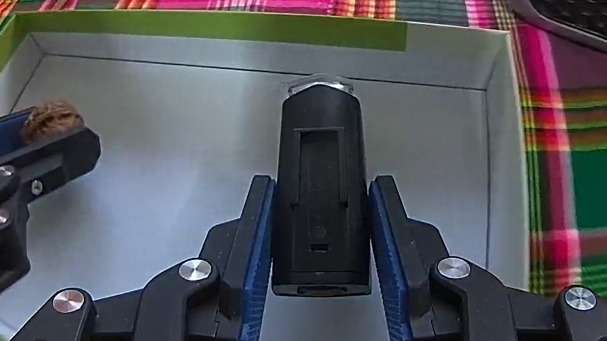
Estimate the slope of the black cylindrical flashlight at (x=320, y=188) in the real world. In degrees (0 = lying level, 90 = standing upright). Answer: 5°.
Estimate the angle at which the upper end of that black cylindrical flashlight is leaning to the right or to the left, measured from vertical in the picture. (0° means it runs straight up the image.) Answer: Right by 1°.
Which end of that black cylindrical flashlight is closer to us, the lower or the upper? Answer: Lower.
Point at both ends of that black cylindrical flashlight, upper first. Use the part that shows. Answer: (x=321, y=78) and (x=319, y=297)
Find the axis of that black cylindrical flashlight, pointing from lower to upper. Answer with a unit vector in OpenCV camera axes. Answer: x=0.03, y=-0.94, z=0.35
